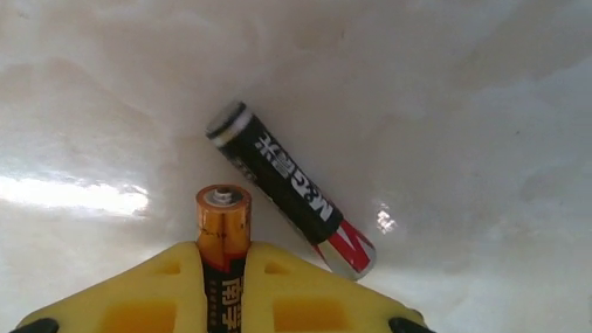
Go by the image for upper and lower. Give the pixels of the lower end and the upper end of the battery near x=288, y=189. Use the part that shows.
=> x=366, y=272 and x=218, y=114
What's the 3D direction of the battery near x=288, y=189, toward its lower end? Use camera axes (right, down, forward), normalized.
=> [0.62, 0.68, 0.38]
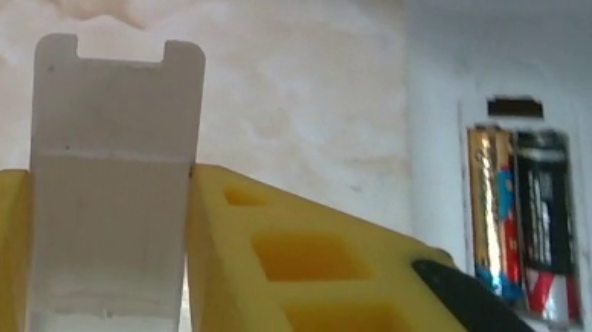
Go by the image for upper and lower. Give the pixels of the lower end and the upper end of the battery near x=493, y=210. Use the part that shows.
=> x=498, y=300 and x=490, y=126
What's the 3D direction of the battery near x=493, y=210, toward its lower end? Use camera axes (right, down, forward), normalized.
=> [-0.03, 0.98, 0.19]
